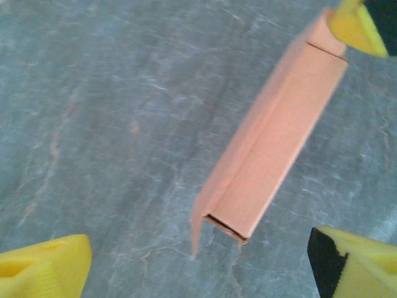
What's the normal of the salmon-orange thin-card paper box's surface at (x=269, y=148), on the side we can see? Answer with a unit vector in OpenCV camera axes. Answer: [0.00, -0.10, -1.00]
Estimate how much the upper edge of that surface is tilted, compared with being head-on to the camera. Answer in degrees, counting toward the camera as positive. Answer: -6
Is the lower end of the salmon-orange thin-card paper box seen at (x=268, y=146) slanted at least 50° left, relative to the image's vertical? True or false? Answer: false
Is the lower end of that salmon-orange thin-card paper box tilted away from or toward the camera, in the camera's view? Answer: toward the camera
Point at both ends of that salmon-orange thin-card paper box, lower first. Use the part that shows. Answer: (x=203, y=261) and (x=342, y=12)
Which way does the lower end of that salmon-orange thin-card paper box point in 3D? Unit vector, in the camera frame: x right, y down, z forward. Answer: [-0.50, 0.86, -0.08]
